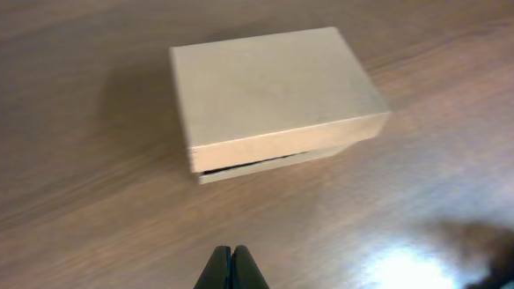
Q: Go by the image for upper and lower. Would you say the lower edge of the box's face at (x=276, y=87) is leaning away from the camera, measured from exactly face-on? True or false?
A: False.
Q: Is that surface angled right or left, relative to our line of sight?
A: Right.
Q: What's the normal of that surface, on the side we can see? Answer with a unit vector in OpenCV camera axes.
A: x=0.10, y=-0.55, z=-0.83
